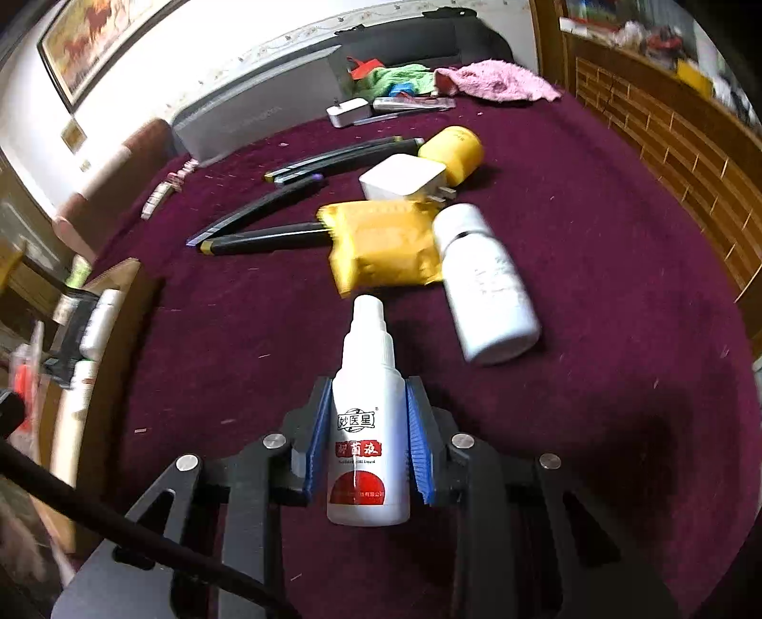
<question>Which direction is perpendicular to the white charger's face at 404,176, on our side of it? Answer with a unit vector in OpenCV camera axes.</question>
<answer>[-0.24, -0.51, -0.83]</answer>
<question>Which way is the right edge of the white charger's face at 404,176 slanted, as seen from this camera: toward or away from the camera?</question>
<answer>toward the camera</answer>
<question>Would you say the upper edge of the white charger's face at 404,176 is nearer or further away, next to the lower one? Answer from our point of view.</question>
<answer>further away</answer>
